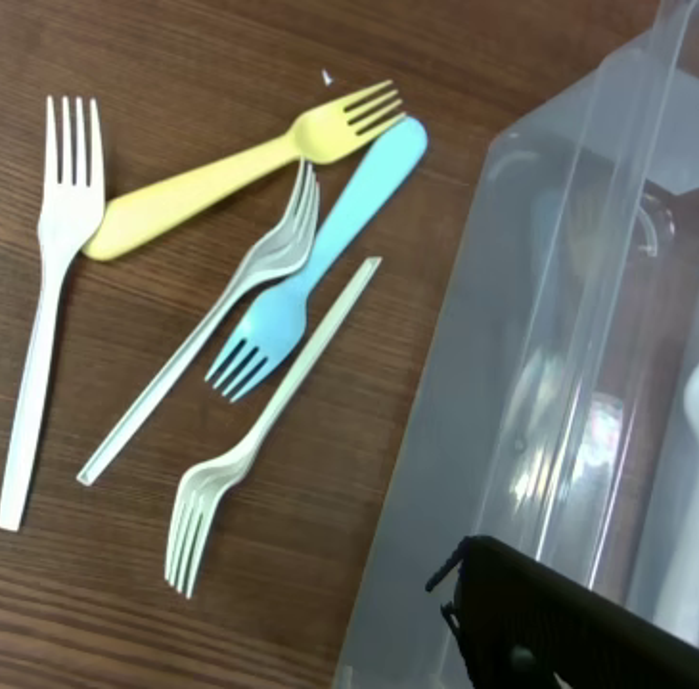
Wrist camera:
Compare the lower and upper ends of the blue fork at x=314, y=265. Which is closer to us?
The lower end.

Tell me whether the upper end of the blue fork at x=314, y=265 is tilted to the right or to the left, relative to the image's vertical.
To the right.

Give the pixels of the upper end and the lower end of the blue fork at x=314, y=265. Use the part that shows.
x=416, y=120 and x=223, y=394

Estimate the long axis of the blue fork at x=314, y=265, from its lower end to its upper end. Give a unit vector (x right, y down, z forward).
x=0.49, y=-0.78, z=0.39

